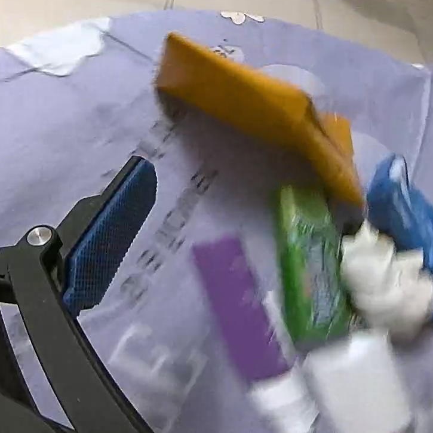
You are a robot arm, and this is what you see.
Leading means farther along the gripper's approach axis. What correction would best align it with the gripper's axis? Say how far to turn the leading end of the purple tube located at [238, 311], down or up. Turn it down by 43 degrees.
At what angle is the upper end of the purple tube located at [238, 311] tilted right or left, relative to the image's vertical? Left by 21 degrees.
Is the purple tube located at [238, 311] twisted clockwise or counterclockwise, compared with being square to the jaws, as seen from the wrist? Counterclockwise.
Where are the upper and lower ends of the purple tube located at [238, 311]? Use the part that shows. [213, 239] and [267, 380]
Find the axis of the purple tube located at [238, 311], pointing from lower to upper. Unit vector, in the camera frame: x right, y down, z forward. x=-0.27, y=-0.95, z=0.16
